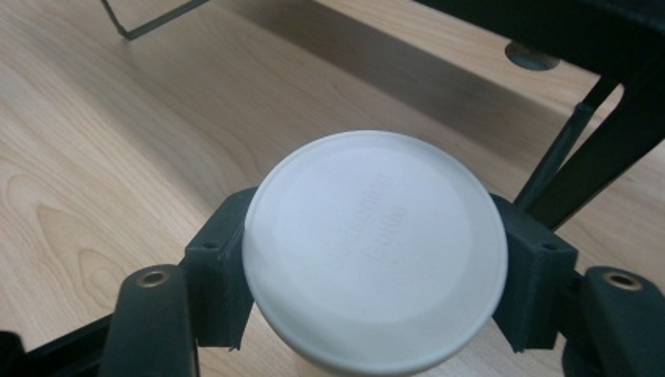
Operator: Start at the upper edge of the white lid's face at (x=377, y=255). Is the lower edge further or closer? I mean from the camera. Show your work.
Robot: Normal (right, down, forward): x=-0.04, y=-0.57, z=-0.82
Result: Closer.
